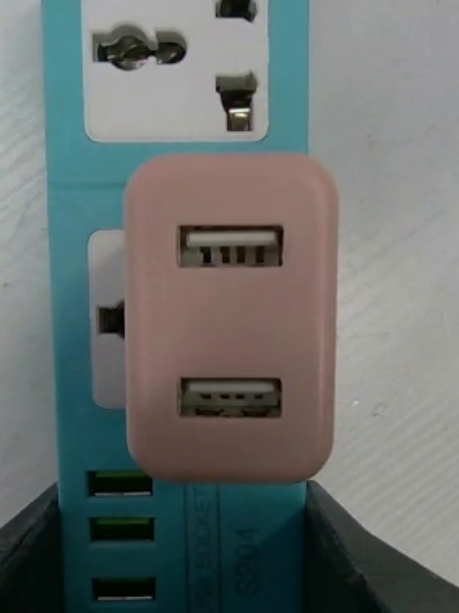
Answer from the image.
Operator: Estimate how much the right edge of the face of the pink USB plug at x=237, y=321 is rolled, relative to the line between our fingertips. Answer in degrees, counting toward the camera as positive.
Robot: 0
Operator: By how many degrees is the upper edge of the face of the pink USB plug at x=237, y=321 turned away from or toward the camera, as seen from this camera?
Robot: toward by 1 deg
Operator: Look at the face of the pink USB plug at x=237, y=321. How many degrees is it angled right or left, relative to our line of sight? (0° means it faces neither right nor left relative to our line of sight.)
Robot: right by 2 deg
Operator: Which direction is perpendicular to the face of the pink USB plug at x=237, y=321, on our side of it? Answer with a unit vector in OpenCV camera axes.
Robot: x=0.02, y=-0.01, z=-1.00
